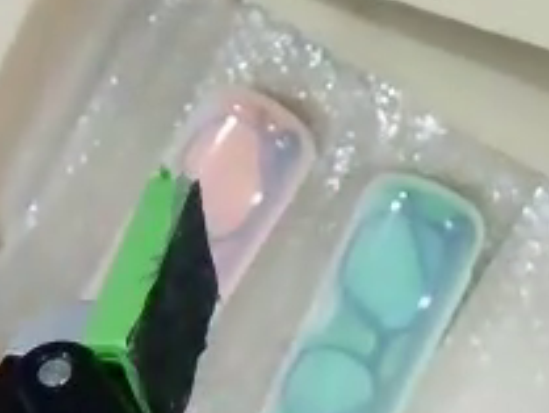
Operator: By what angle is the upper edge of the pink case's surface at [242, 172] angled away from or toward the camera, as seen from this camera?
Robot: 6 deg toward
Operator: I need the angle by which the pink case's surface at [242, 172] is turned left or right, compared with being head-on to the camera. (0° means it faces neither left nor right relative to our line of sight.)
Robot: 16 deg left
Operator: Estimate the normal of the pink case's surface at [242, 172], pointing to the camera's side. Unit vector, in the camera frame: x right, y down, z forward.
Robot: (-0.25, 0.13, -0.96)
